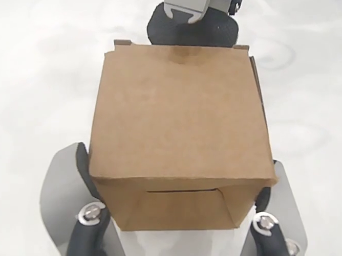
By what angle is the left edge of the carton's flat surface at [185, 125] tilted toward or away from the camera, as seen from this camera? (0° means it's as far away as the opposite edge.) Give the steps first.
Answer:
Normal (right, down, forward): (-0.01, -0.61, -0.79)
Result: Toward by 3°
